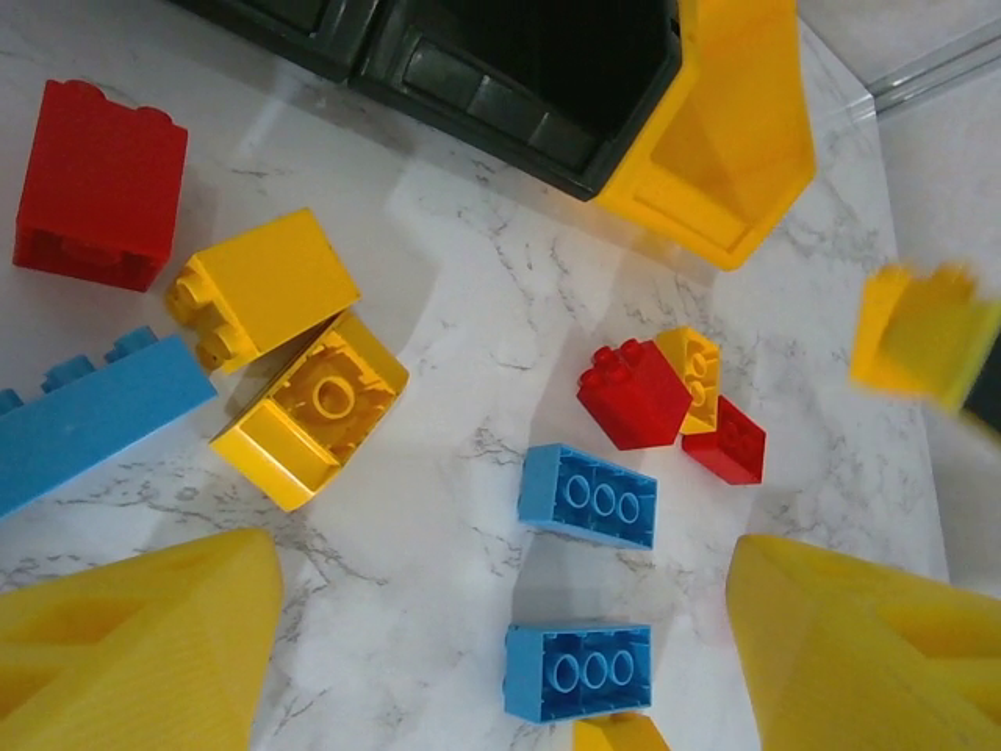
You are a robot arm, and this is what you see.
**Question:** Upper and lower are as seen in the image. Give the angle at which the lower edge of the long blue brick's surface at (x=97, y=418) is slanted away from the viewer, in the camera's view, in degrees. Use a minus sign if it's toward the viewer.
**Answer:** -8

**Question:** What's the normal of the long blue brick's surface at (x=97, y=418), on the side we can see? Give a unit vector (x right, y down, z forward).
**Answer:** [0.63, -0.19, -0.76]

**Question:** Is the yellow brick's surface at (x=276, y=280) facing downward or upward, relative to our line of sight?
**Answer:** Up

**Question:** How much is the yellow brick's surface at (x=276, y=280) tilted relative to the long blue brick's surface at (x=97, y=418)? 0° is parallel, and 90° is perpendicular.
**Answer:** 1 deg

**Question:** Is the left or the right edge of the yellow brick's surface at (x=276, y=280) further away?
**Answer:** Right

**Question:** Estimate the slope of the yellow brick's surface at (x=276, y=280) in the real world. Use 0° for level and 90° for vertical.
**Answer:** 0 deg

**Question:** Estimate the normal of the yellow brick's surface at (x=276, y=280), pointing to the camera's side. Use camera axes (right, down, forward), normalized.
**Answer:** [0.63, -0.18, -0.76]

